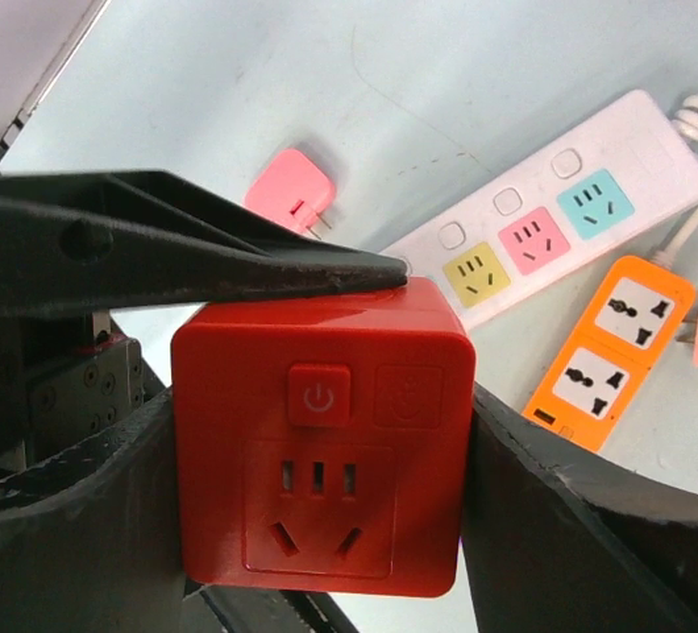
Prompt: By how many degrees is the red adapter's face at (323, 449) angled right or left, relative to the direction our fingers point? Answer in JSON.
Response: {"direction": "left", "degrees": 2}

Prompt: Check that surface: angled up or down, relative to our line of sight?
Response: Down.

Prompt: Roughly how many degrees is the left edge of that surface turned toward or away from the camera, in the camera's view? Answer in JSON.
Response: {"direction": "away", "degrees": 2}

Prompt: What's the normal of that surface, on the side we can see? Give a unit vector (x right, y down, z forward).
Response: [0.01, 0.14, -0.99]

